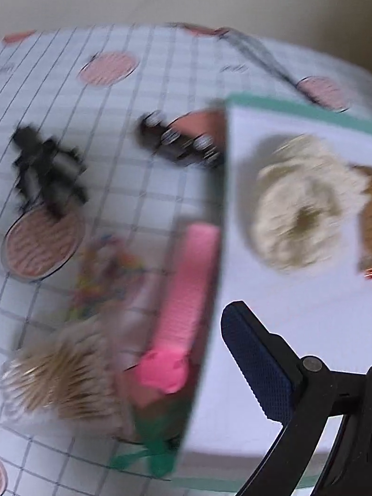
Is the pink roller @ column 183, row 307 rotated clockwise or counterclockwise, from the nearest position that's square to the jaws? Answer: CW.
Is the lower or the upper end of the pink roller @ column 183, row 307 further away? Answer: Upper.
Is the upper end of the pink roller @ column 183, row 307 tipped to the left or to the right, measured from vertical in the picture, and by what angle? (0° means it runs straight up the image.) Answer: 16° right.
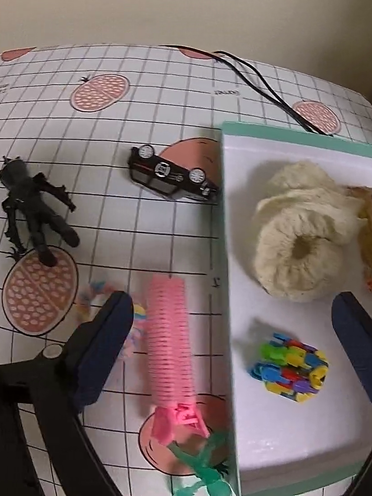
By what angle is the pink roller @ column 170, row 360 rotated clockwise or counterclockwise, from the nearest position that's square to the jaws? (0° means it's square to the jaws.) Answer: 7° CCW.
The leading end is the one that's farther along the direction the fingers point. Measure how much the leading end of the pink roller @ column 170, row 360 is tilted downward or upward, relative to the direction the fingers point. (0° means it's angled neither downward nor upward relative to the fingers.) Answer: 49° up.
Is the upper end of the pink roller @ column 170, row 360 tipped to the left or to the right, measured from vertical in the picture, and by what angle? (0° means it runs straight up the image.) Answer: 4° left.
